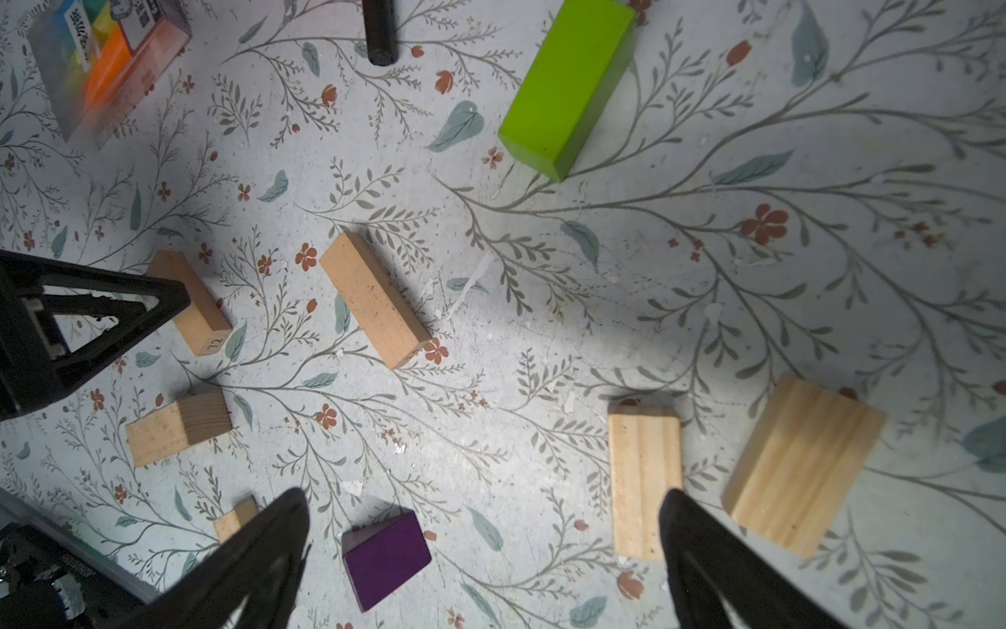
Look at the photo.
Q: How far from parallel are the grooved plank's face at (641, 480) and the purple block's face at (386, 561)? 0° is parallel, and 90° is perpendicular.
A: 48°
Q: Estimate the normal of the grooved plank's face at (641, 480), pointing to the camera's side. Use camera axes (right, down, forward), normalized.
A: x=-0.28, y=0.05, z=-0.96
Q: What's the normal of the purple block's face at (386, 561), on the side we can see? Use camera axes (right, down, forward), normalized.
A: x=0.45, y=-0.26, z=-0.85
